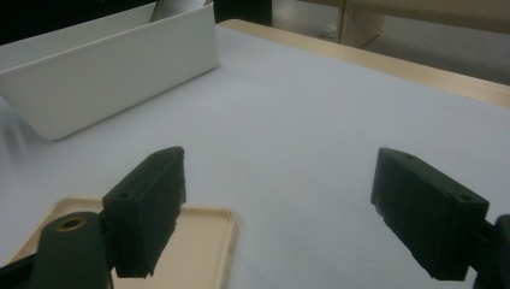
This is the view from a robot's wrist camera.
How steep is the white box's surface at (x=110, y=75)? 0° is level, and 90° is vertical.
90°
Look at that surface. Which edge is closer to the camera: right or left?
the left edge
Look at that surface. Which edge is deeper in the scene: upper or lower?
the lower edge
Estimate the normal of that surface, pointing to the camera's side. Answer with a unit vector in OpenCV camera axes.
[0.64, 0.47, -0.60]
